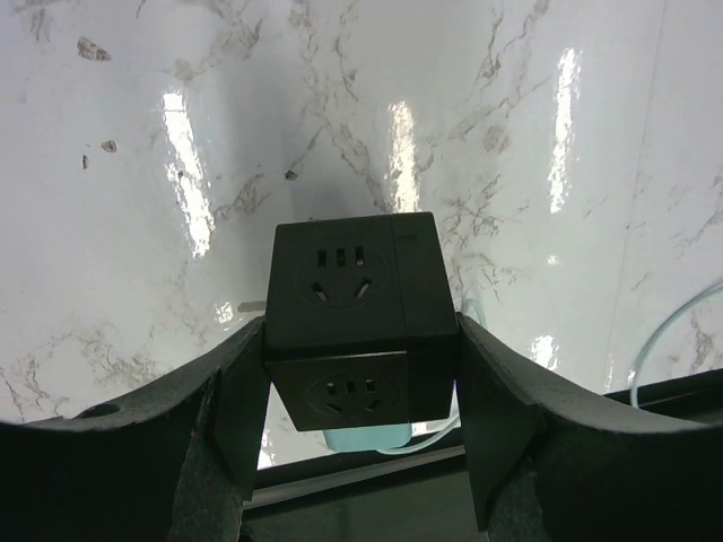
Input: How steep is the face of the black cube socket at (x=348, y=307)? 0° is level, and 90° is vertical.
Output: 65°
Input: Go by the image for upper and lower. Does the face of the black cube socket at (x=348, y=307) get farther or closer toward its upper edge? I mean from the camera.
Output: Farther
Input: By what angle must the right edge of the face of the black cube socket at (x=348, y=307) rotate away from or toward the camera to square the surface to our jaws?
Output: Turn it 2° away from the camera
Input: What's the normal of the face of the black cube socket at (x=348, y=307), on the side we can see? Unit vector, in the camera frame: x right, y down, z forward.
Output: [-0.06, -0.66, -0.75]
